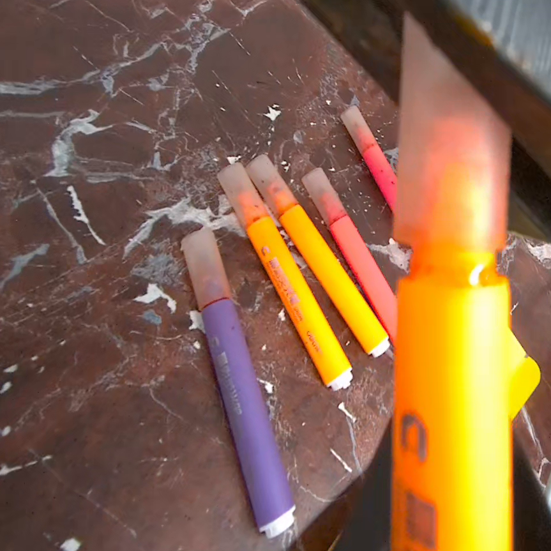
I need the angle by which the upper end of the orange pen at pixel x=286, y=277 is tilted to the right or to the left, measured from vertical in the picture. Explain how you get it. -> Ends: upper x=226, y=166; lower x=345, y=388
Result: Left by 28 degrees.
